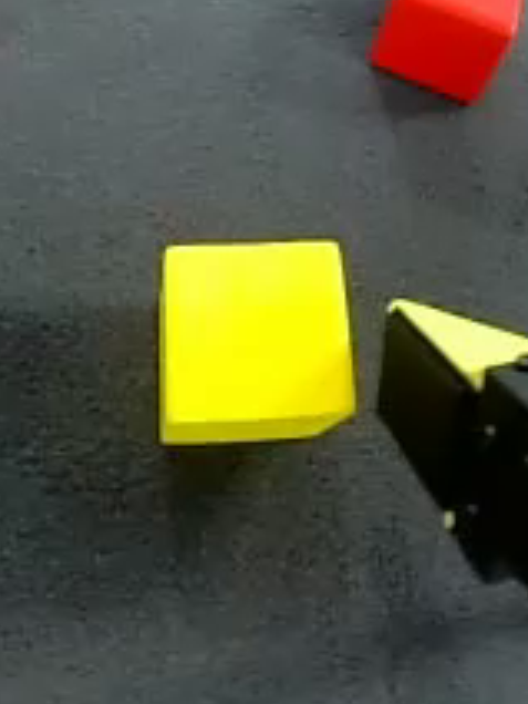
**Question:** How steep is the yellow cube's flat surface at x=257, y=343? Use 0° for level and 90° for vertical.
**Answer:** 3 degrees

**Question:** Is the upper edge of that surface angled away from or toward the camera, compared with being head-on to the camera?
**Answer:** away

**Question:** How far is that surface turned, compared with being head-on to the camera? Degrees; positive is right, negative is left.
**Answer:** 8

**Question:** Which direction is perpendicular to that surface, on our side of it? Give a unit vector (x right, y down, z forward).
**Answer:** [0.13, -0.28, -0.95]

